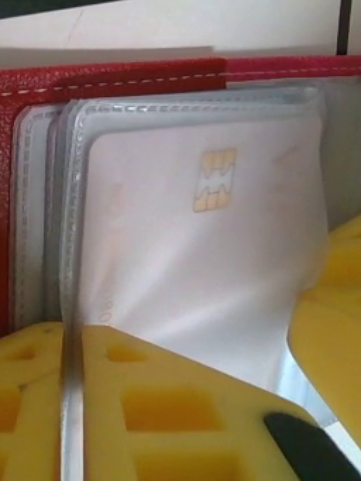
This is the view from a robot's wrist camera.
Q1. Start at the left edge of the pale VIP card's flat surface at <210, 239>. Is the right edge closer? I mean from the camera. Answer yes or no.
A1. no

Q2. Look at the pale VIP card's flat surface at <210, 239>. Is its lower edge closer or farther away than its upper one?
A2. farther away

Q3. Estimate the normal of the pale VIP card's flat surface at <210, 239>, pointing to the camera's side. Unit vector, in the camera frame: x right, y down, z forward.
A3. [0.61, 0.38, -0.70]

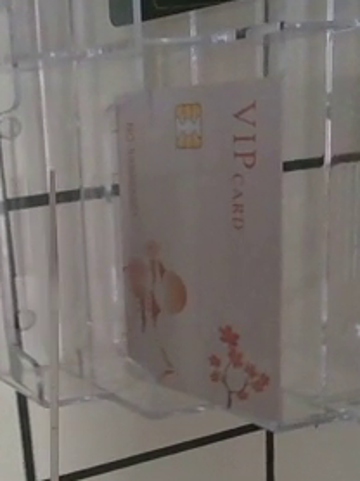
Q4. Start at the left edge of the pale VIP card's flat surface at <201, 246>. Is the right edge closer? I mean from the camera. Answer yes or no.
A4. yes

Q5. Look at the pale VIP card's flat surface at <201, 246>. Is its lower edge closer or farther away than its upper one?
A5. farther away

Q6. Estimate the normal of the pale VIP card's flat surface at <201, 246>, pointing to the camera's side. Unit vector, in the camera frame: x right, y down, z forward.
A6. [-0.67, 0.15, -0.73]

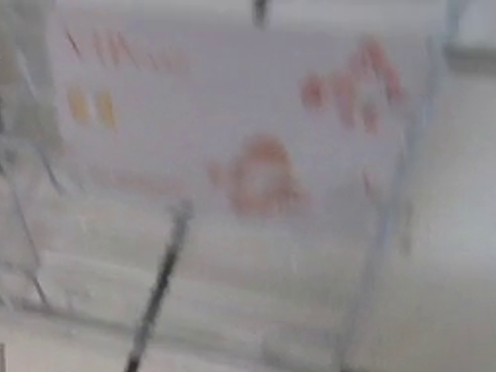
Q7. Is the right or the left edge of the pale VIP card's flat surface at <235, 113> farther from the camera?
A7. left

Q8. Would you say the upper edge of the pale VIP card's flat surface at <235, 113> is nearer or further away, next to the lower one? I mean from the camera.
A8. nearer

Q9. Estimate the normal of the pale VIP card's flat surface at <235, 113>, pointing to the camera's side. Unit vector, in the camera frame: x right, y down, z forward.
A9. [-0.27, 0.63, -0.73]

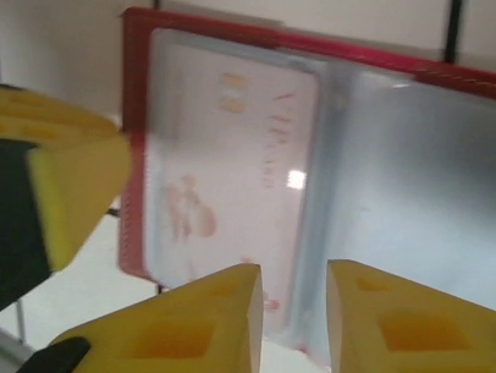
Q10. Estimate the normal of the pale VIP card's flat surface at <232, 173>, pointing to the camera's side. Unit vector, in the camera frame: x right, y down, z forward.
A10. [-0.57, 0.32, -0.76]

